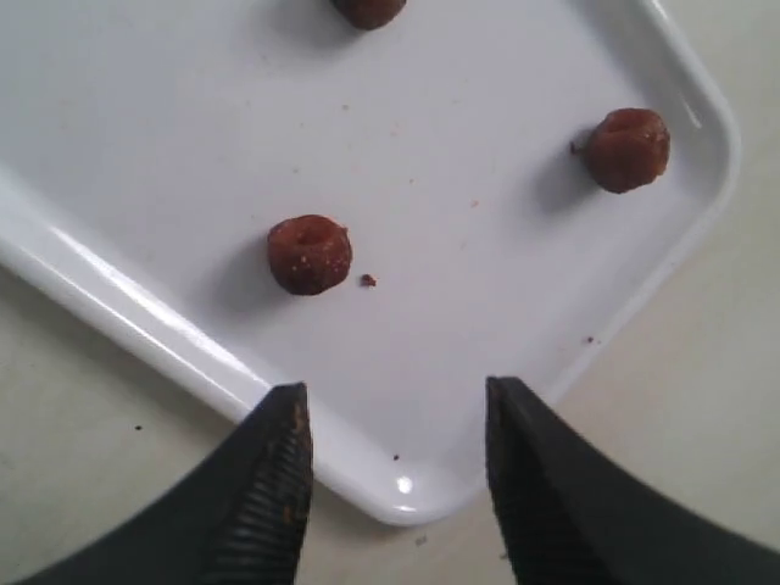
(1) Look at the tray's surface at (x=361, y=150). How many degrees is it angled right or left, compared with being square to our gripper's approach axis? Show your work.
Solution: Normal (right, down, forward): x=0.30, y=0.27, z=-0.92
Fingers: x=0.00, y=-0.39, z=0.92
Result: Right by 17 deg
